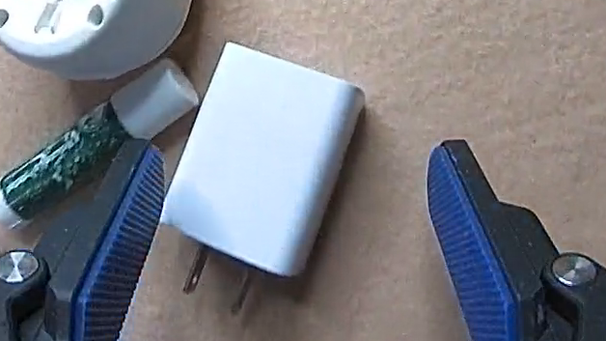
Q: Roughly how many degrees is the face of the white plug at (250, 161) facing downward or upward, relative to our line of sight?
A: Upward by 2 degrees
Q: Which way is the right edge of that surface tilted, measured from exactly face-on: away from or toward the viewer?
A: Toward the viewer
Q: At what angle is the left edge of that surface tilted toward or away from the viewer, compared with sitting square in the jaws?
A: Away from the viewer by 12 degrees
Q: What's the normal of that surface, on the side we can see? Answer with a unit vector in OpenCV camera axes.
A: x=-0.18, y=-0.02, z=-0.98
